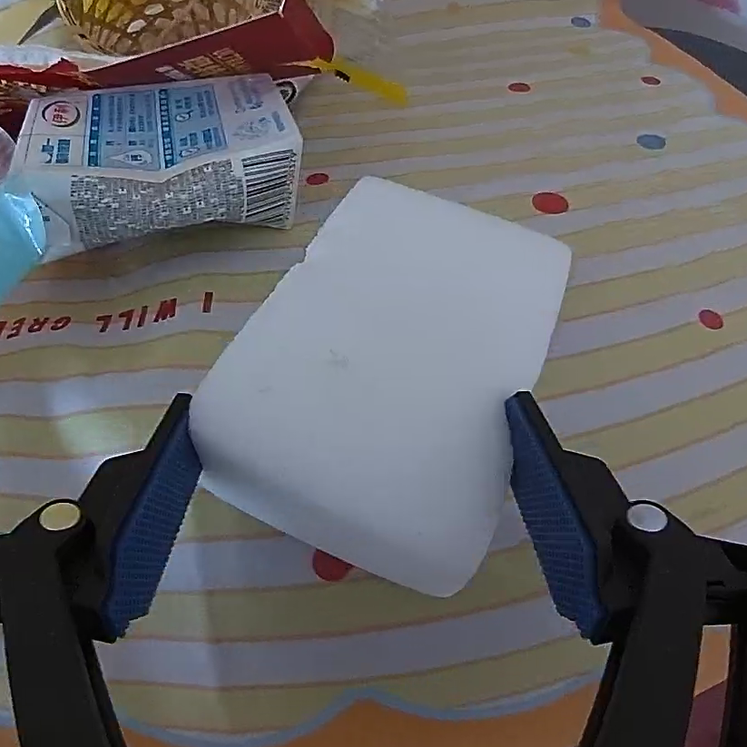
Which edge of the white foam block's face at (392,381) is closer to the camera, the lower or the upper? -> Lower
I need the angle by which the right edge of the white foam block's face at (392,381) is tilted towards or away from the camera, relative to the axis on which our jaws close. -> Away by 1°
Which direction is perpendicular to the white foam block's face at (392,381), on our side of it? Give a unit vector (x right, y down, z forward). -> (0.05, -0.55, -0.84)
